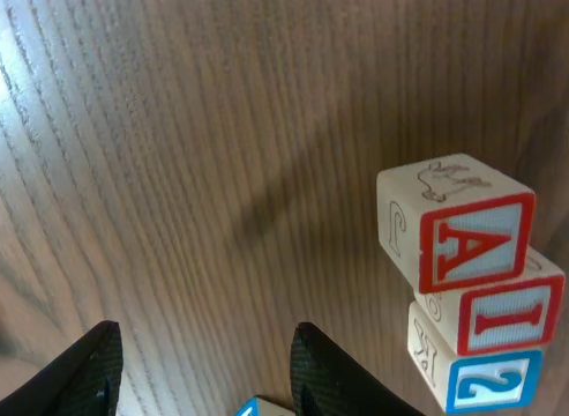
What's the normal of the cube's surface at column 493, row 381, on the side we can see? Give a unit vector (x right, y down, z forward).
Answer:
(0.14, 0.45, -0.88)
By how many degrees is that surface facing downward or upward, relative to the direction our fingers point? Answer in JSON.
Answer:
{"direction": "down", "degrees": 1}
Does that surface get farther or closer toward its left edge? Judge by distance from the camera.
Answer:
closer
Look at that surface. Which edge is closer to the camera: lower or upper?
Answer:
upper
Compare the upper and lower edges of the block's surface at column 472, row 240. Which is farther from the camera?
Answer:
lower
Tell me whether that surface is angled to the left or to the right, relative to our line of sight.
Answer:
right
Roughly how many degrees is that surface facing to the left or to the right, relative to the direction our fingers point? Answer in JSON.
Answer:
{"direction": "left", "degrees": 1}
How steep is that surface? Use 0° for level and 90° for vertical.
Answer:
2 degrees
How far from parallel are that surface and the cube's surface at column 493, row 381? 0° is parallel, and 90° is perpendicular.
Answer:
1 degree
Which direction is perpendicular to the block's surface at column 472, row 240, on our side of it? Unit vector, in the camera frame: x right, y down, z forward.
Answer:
(0.16, 0.44, -0.89)
